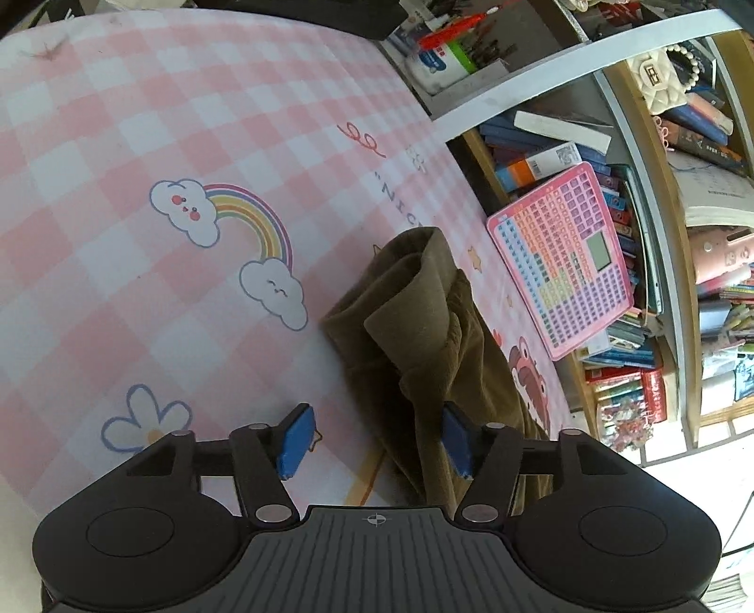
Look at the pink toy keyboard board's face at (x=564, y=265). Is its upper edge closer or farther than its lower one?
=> closer
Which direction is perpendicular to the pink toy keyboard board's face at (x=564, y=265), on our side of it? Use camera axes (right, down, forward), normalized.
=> [0.04, 0.41, -0.91]
